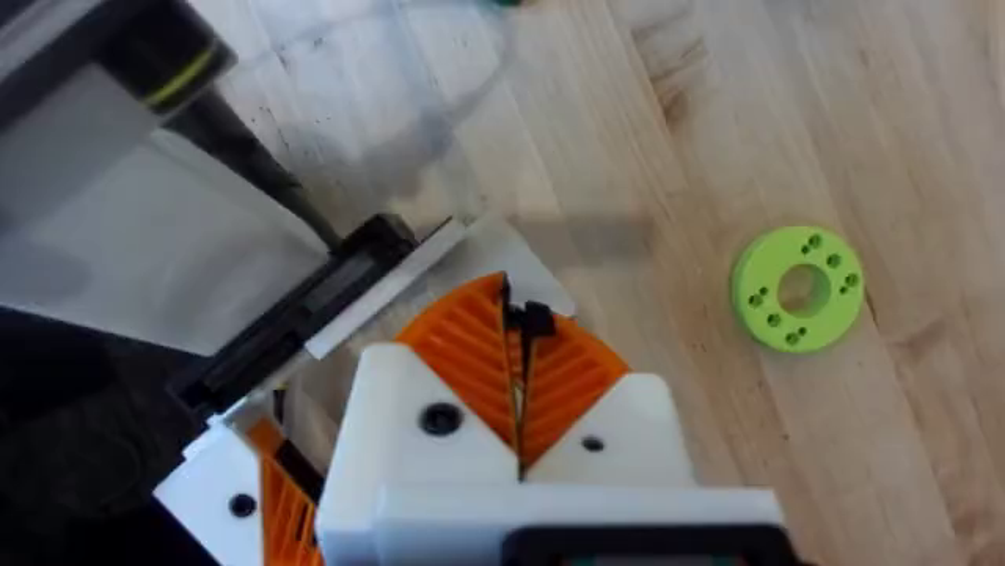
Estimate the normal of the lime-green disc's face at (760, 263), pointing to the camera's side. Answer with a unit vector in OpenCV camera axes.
x=0.03, y=0.09, z=-1.00
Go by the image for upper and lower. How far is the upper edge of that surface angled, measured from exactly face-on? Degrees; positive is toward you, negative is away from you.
4
